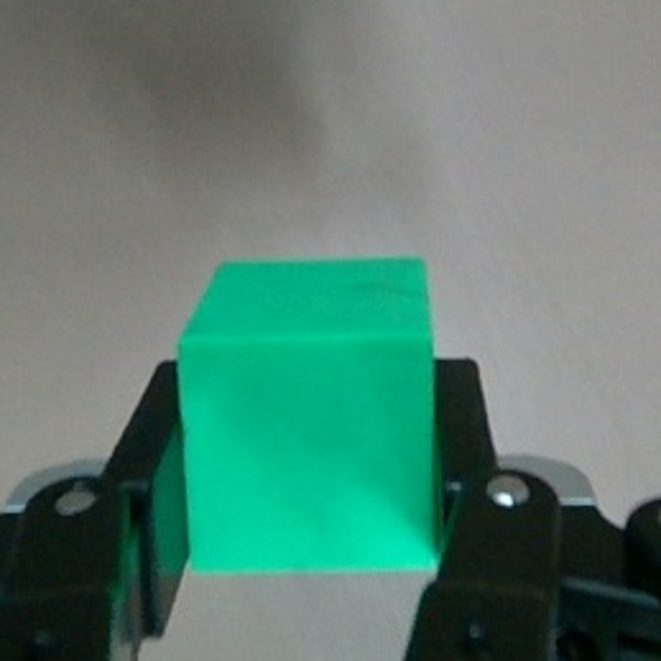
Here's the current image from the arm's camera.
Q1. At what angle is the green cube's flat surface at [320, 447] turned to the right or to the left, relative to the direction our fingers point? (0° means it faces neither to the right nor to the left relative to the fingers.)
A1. 1° right

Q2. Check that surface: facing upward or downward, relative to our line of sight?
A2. Down

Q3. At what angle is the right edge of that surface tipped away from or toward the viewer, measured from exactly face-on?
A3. 2° toward

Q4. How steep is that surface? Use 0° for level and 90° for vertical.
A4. 5°

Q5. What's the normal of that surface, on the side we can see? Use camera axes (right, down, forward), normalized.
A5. [-0.03, 0.26, -0.96]

